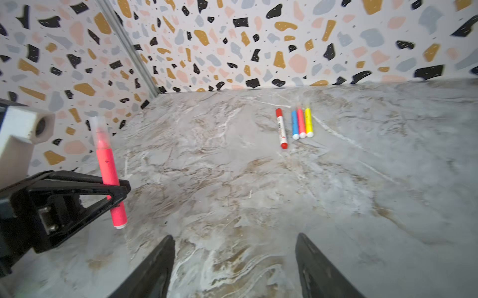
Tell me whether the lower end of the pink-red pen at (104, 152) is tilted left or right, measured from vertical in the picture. right
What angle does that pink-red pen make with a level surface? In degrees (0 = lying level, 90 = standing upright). 55 degrees
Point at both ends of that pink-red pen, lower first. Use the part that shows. (112, 187) and (96, 116)
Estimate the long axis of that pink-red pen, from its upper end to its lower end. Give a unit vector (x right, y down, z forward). [0.10, 0.98, 0.17]
